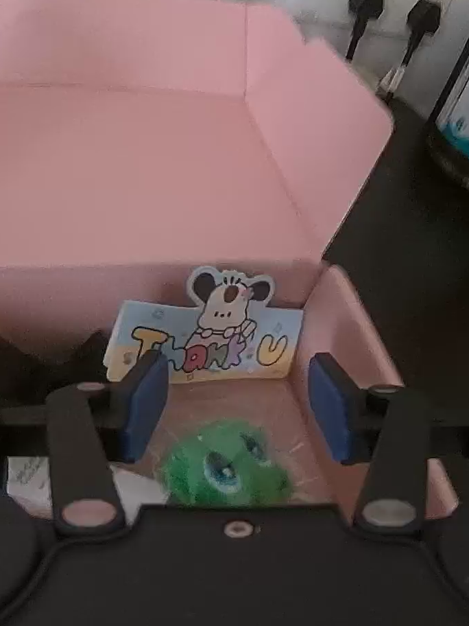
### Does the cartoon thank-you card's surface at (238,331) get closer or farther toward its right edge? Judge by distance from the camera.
Farther.

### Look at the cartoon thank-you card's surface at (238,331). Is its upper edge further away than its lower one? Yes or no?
No.

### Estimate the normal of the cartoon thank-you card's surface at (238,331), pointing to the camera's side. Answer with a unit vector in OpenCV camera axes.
[0.39, 0.48, -0.78]

